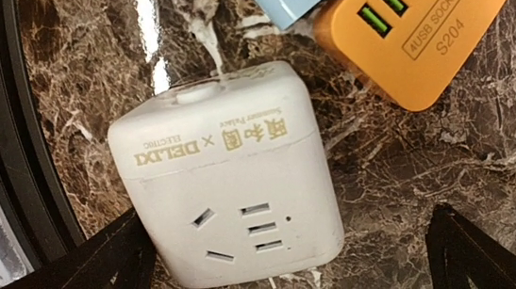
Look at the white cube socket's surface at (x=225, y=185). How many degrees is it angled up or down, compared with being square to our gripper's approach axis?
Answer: Up by 20 deg.
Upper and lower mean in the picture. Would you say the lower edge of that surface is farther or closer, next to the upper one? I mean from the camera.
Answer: Farther.
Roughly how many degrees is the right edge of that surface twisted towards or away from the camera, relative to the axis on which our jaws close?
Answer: Away from the camera by 7 deg.
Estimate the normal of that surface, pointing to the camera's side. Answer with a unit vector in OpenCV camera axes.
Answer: (0.00, 0.34, -0.94)
